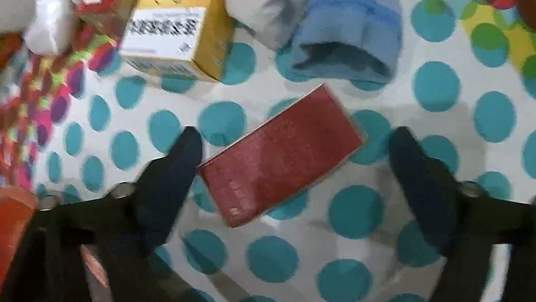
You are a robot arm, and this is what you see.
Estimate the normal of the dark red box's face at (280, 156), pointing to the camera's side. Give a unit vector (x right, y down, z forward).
x=-0.24, y=-0.02, z=-0.97
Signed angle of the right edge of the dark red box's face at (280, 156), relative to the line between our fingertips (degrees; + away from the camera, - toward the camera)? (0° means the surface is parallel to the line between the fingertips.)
-9
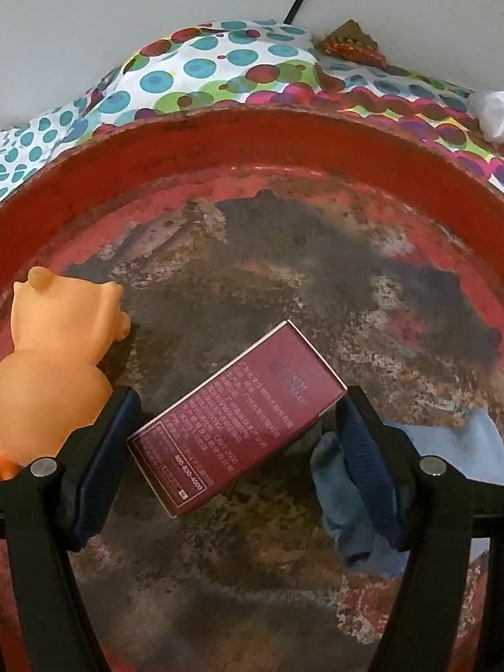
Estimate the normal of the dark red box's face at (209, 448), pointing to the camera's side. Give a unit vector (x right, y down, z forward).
x=0.10, y=-0.40, z=-0.91
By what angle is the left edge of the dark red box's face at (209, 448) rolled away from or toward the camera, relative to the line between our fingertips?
3° toward
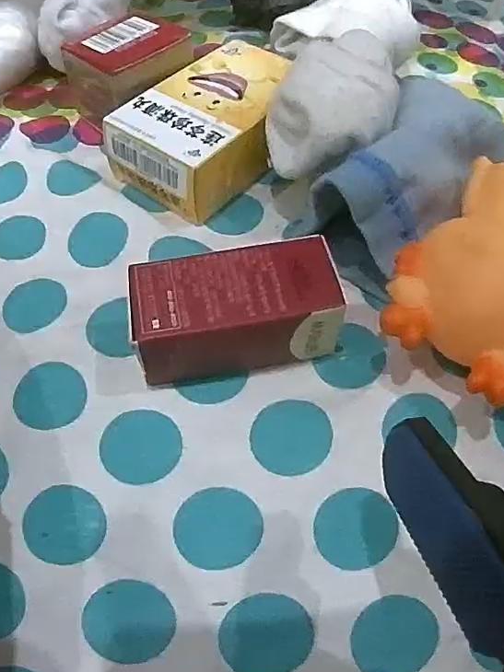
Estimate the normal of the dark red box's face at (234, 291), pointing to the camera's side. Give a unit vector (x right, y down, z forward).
x=0.04, y=-0.47, z=-0.88
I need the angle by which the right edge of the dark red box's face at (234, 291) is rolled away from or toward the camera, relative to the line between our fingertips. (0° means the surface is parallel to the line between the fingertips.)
7° toward
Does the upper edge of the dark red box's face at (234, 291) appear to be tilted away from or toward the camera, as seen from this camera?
away
